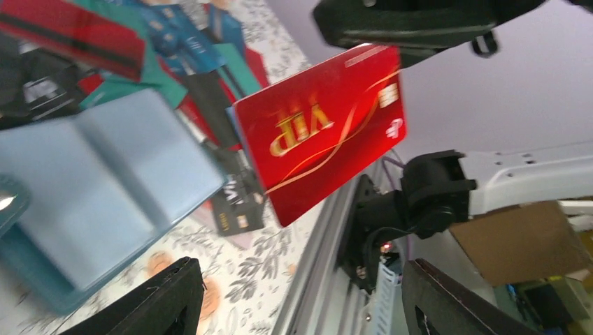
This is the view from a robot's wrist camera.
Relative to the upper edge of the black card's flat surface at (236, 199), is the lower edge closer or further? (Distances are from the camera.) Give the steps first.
Normal (right, down, forward): (0.72, -0.43, -0.54)
Result: Closer.
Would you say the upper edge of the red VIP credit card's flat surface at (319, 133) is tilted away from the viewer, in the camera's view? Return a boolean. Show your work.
Normal (right, down, forward): (0.59, 0.25, -0.77)
Result: False
